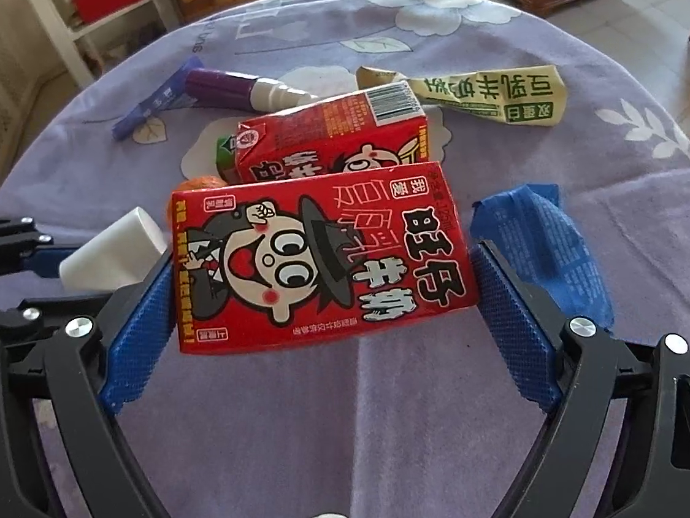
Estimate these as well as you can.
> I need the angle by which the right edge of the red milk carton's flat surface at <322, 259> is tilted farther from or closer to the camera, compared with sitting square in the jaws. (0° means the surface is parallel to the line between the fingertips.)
farther by 6°
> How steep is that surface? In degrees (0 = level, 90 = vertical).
23°
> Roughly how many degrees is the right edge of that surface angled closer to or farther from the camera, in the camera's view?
farther by 5°
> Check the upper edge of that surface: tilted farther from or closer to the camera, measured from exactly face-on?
farther
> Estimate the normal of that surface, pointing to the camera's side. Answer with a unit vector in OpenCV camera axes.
[0.15, -0.23, -0.96]
